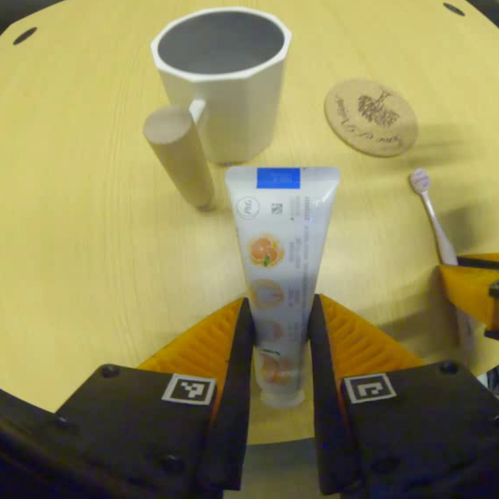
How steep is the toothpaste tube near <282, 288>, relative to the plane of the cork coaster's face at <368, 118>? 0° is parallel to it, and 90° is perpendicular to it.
40 degrees.

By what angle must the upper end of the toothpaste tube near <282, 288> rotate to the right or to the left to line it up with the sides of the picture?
0 degrees.

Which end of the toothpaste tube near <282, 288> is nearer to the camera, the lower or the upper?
Upper.

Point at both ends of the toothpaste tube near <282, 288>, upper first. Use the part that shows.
<282, 165> and <282, 408>

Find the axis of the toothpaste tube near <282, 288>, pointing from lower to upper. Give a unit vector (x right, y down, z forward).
x=-0.05, y=-0.84, z=-0.54

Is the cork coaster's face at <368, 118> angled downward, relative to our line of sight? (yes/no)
No.

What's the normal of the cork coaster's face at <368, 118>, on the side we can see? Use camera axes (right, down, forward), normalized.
x=-0.03, y=-0.13, z=-0.99

